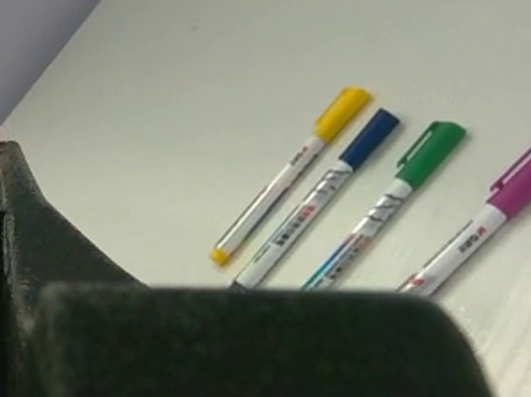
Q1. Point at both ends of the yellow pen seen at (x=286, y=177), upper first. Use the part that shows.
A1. (x=362, y=88) and (x=213, y=261)

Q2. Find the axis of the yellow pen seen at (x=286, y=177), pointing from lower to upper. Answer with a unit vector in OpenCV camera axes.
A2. [0.62, -0.76, 0.19]

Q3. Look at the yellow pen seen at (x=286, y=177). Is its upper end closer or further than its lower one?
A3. further

